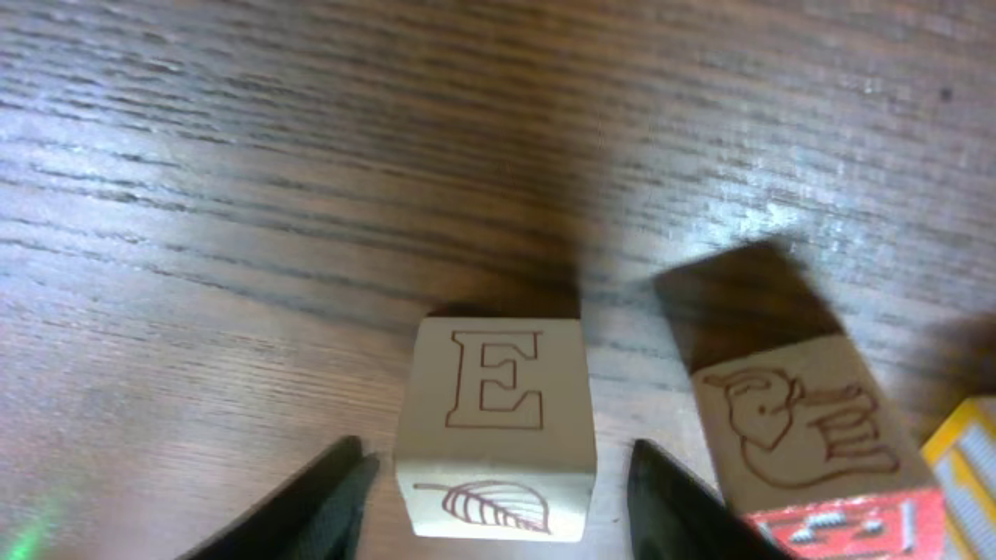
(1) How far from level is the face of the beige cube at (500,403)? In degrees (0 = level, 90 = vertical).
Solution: 87°
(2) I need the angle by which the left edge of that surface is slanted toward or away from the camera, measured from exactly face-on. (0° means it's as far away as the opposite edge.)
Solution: 1° away
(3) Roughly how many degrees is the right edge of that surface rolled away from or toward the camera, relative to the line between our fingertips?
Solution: 1° toward
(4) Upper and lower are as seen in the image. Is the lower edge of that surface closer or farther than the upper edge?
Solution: closer
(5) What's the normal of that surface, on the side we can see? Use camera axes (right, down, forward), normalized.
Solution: (-0.02, -0.71, -0.70)
